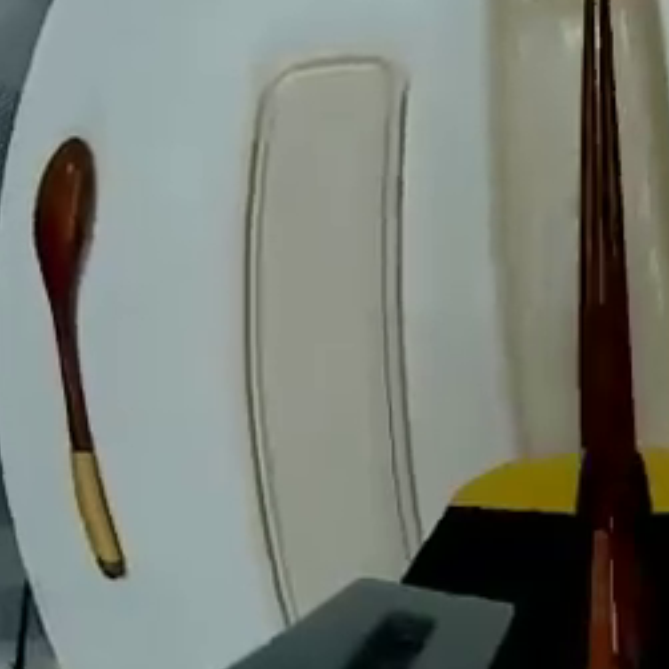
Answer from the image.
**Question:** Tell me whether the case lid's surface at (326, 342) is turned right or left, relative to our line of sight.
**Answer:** Left

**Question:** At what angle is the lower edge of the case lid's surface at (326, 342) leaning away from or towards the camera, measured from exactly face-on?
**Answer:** 0°

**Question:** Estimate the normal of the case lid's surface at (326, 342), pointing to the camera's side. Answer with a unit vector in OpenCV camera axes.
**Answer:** [-0.42, -0.01, -0.91]

